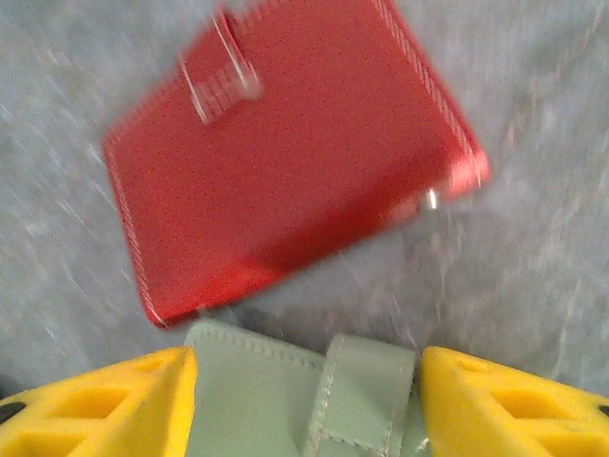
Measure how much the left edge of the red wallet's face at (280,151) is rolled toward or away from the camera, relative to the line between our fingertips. 21° away
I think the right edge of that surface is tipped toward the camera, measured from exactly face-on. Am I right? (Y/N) Y
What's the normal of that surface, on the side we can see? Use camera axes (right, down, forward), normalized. (-0.37, -0.03, -0.93)
